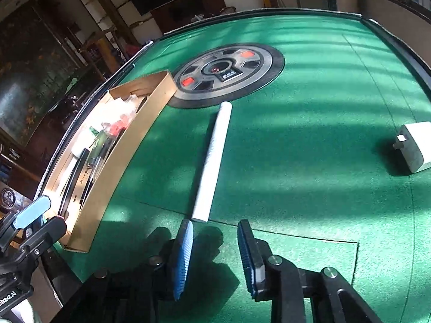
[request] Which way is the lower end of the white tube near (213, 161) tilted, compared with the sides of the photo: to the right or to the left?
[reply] left
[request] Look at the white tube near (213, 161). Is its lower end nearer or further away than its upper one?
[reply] nearer
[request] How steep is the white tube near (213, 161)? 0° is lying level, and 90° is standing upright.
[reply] 1 degree
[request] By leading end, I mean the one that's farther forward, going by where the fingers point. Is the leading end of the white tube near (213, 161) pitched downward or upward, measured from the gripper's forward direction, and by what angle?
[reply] 48 degrees up
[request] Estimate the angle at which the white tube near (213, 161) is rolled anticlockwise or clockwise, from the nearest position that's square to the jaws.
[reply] 15 degrees clockwise
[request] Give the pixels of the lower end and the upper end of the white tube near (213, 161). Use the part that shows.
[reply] (198, 221) and (228, 101)
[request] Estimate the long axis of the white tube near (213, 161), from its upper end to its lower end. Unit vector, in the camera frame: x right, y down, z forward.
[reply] (-0.20, 0.84, -0.51)
